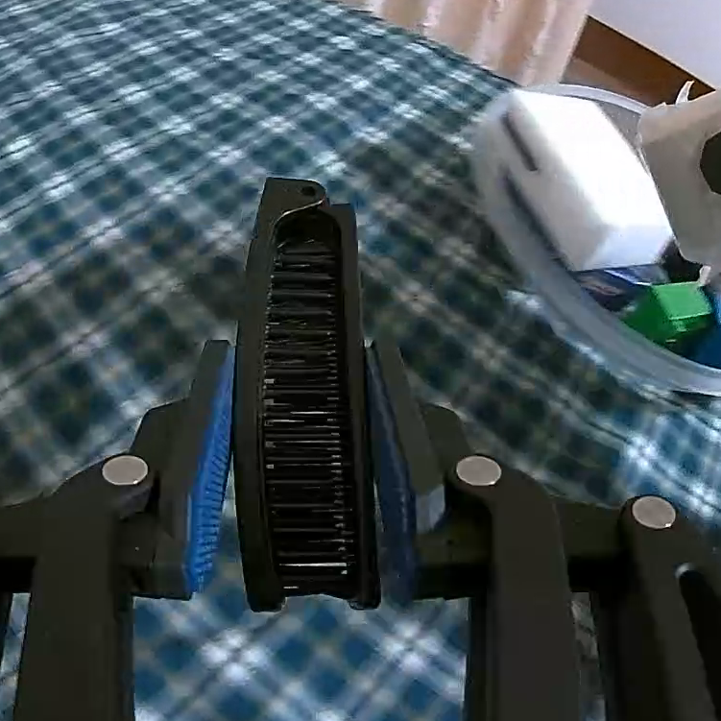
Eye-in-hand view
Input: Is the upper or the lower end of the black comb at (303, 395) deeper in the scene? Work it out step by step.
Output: Ends: upper (296, 178); lower (309, 609)
Axis, lower to upper (right, down, forward): [-0.08, -0.88, 0.47]
Result: Upper.
